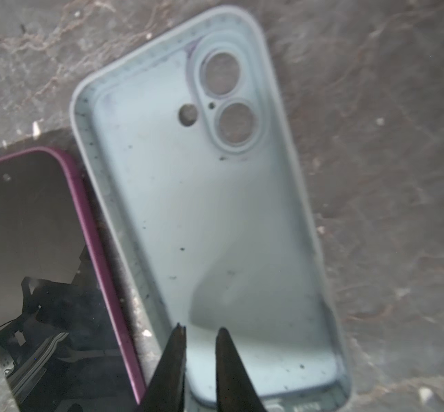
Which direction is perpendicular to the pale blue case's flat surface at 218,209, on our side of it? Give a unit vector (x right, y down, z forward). (-0.05, 0.19, -0.98)
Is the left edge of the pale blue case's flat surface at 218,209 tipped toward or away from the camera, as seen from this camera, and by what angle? Away by 4°.
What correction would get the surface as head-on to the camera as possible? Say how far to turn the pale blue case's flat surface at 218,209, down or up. Turn it up by 12°.
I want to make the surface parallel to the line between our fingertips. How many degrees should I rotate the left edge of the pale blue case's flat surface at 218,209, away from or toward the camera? Turn it toward the camera by 8°.
